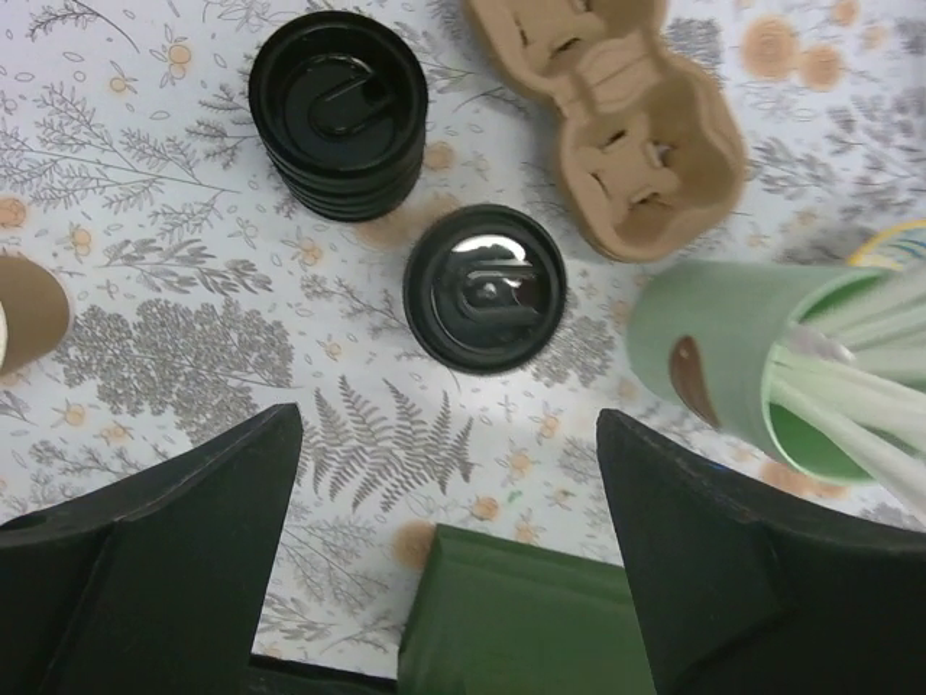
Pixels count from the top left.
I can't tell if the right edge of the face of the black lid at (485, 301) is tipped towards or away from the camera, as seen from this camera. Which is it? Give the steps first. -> Normal (right, down, forward): [0.12, 0.17, -0.98]
Result: Away
